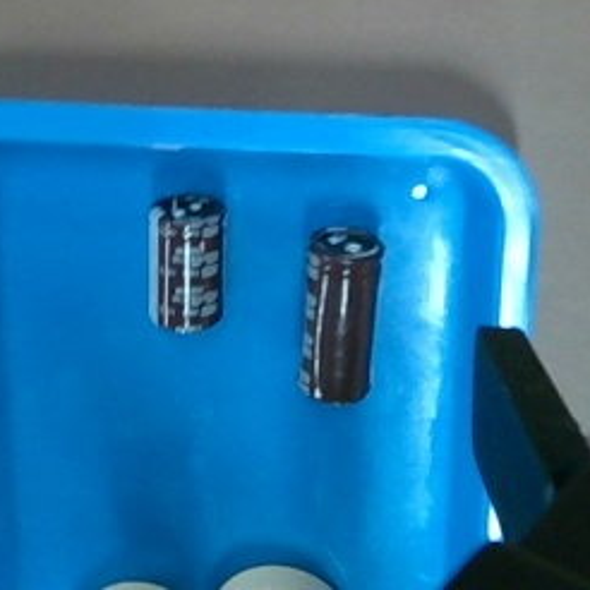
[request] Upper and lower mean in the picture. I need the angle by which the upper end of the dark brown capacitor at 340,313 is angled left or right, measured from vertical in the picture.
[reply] Right by 5 deg.
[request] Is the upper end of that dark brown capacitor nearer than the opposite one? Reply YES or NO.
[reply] YES
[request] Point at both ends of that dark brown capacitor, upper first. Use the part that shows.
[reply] 347,227 and 332,402
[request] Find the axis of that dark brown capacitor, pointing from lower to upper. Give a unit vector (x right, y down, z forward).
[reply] [0.07, -0.91, -0.41]
